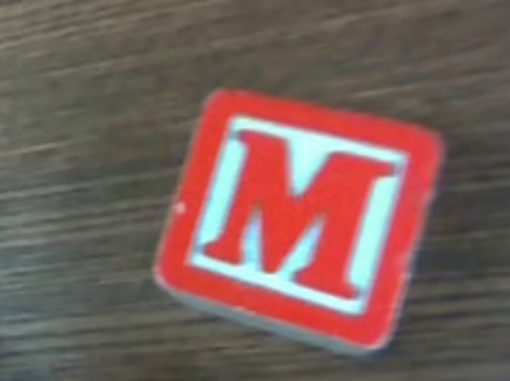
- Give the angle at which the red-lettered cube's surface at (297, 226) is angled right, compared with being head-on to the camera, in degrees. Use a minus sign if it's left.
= 0
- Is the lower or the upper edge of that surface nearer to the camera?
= the lower edge
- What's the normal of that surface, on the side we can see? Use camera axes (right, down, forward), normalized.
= (-0.05, -0.20, -0.98)
